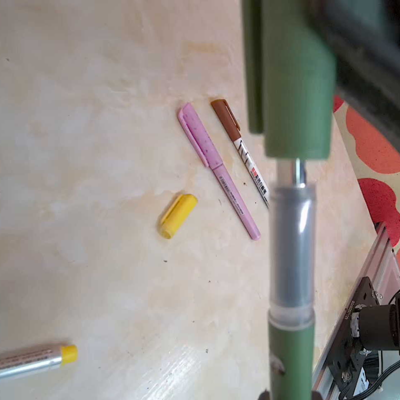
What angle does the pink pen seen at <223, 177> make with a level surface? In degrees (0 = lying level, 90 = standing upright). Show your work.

Ends: upper <181, 106>; lower <259, 239>
Axis, lower to upper (right, down, forward): [-0.54, -0.83, -0.14]
Up: [0.58, -0.31, -0.76]
Result: 3°.

